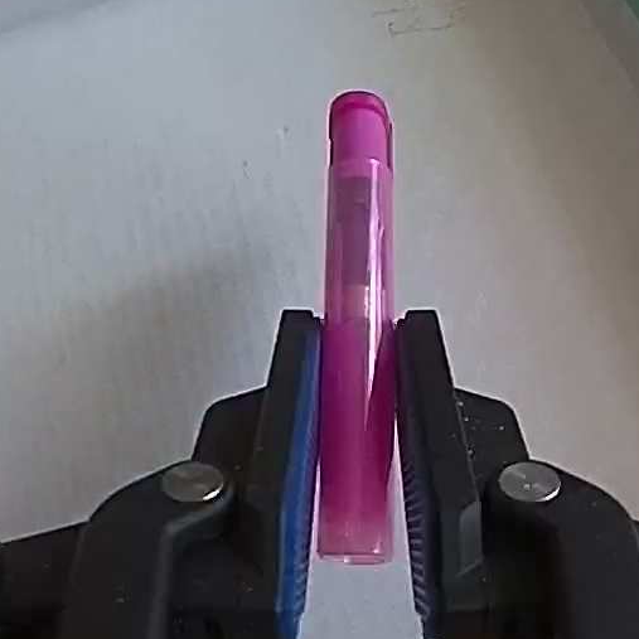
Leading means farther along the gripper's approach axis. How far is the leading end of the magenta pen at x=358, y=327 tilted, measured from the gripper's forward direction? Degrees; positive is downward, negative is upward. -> -39
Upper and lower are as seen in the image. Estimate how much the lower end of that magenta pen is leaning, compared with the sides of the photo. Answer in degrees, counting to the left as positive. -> 1
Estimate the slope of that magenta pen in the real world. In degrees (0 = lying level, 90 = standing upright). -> 2 degrees
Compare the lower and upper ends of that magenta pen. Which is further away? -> the upper end
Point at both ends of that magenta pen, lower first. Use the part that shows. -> x=353, y=561 and x=362, y=92
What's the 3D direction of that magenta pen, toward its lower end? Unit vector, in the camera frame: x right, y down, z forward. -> [-0.04, 0.92, -0.39]
